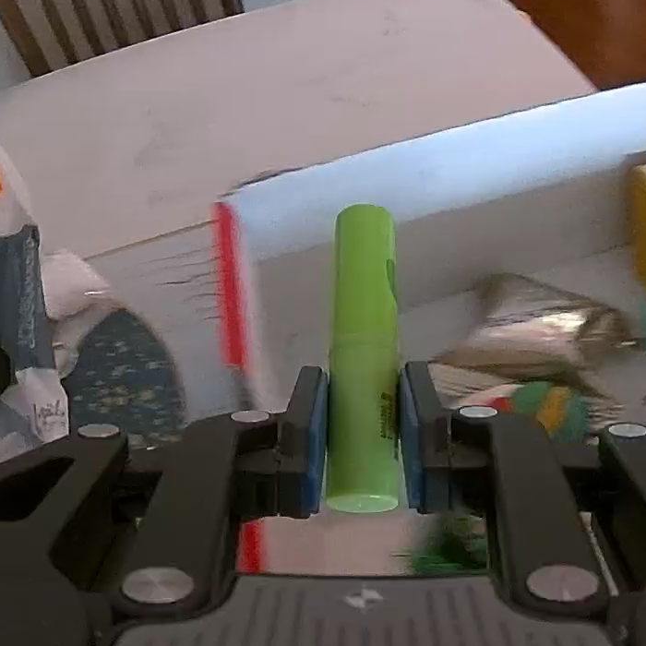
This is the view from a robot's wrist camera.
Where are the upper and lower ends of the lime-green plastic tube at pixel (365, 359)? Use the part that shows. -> (363, 204) and (367, 513)
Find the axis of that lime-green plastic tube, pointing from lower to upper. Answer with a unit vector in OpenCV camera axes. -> [0.03, -0.81, 0.59]
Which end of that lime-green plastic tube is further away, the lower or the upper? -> the upper end
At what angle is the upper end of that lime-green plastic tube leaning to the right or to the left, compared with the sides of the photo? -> 1° to the left
